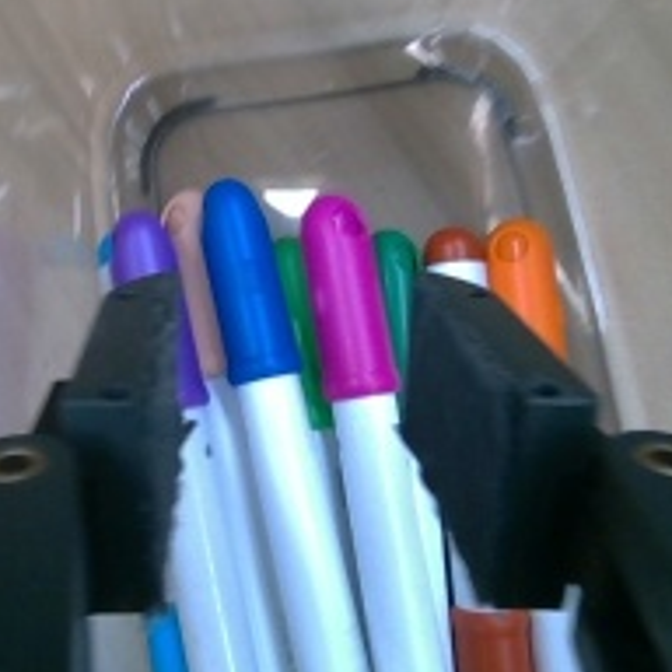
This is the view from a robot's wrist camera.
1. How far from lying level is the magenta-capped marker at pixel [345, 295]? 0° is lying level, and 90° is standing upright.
2°
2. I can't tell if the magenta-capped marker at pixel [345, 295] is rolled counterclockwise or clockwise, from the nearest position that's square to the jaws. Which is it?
Counterclockwise
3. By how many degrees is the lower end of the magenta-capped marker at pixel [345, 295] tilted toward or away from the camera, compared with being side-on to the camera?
10° toward the camera
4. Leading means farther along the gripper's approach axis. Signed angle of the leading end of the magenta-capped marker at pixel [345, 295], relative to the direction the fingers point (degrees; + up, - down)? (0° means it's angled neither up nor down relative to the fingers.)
60
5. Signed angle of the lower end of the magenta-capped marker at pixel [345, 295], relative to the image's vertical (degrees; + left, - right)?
-11
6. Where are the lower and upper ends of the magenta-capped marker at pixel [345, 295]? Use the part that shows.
[365, 396] and [326, 196]
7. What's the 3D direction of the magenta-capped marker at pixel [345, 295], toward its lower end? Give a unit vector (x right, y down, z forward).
[0.18, 0.98, -0.12]
